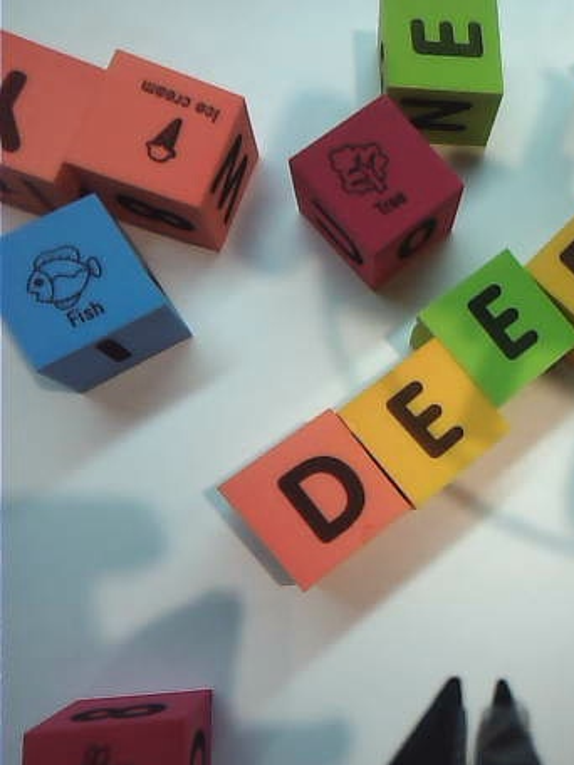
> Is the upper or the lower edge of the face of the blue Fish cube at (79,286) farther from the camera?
the upper edge
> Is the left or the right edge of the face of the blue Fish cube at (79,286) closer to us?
the right edge
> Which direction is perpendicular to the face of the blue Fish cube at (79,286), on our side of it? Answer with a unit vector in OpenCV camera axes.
(-0.09, -0.17, -0.98)
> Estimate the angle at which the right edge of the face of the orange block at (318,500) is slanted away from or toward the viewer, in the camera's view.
toward the viewer by 3°
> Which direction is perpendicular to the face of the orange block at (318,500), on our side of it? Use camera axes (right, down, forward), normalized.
(-0.08, -0.17, -0.98)
